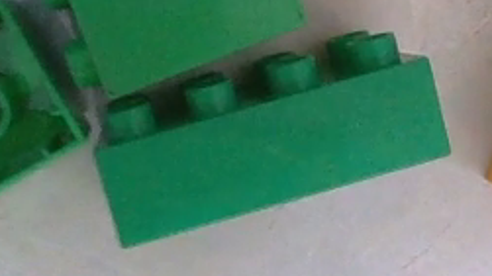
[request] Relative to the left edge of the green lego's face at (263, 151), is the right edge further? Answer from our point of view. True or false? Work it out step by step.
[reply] Normal (right, down, forward): (0.13, 0.17, -0.98)
Result: true
